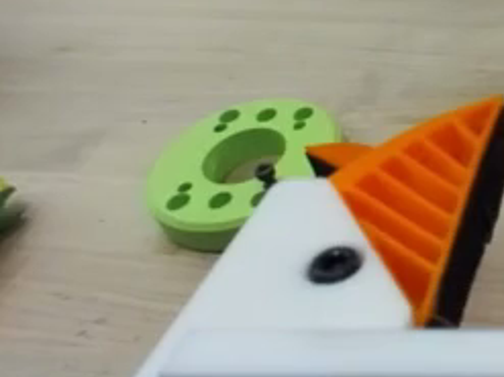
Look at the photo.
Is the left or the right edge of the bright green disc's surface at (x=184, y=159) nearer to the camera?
Right
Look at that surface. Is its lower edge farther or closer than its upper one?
Closer
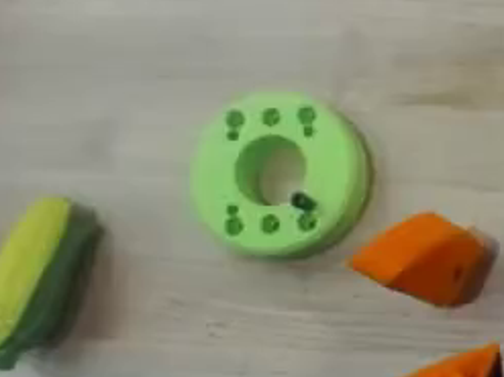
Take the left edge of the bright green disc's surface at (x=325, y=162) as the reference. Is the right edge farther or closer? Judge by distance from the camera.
Closer
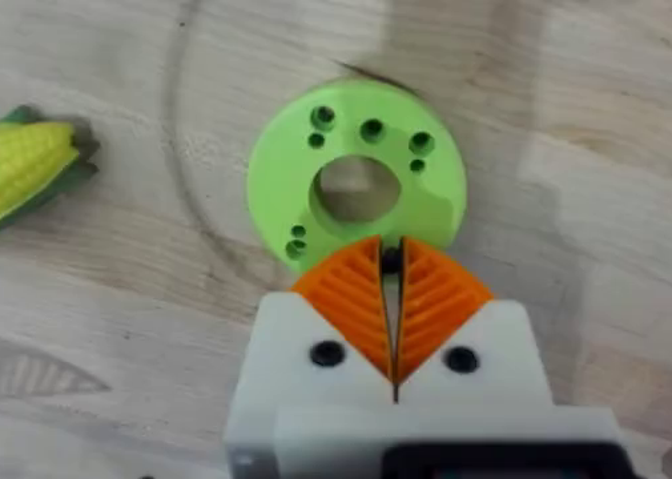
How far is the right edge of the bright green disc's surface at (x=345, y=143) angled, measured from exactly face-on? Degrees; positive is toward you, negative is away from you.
5
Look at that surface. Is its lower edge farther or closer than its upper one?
Farther
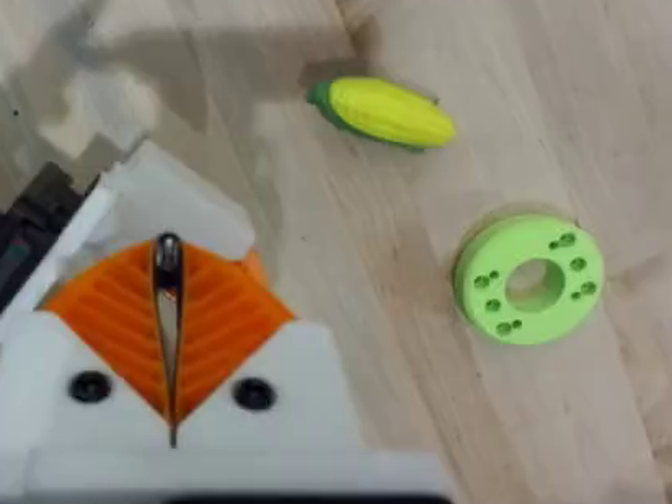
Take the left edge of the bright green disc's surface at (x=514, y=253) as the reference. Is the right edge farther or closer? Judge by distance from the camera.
Farther
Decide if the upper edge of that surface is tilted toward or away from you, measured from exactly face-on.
Toward
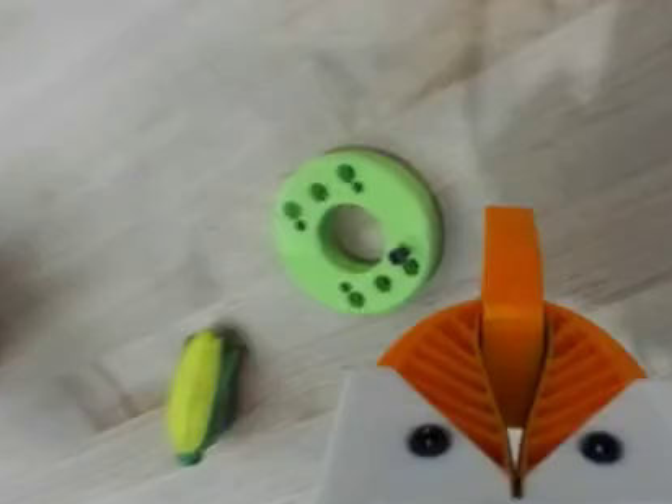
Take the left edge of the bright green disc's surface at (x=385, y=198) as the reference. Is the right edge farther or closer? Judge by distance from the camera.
Closer
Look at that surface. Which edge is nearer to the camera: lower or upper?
Upper
